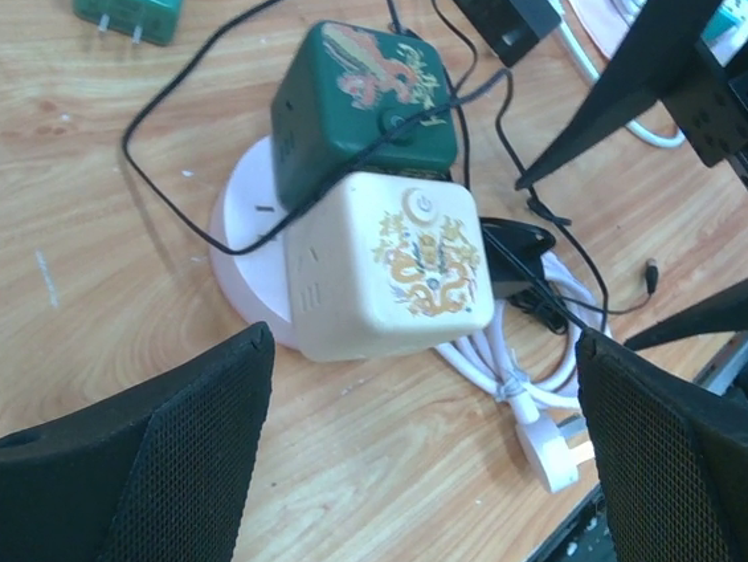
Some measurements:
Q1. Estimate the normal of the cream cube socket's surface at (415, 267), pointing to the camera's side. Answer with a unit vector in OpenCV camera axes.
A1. x=0.46, y=-0.27, z=-0.84

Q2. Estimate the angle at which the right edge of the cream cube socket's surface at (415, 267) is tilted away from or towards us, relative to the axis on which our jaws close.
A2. away from us by 32°

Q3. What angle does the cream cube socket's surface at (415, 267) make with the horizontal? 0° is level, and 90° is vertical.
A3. 2°

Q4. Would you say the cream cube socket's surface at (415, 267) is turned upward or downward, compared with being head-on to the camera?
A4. upward

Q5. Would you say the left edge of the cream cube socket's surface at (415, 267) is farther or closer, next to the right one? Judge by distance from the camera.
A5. closer

